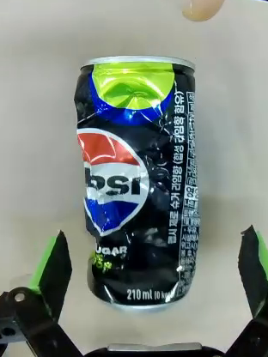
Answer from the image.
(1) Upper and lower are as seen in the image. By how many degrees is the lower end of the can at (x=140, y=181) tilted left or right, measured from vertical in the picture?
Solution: 3 deg right
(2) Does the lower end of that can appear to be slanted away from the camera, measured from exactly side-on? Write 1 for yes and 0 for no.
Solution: 1
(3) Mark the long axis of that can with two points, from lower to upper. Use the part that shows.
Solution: (x=147, y=307) and (x=134, y=55)
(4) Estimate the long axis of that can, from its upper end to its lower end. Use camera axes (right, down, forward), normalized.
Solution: [0.05, 0.97, 0.24]
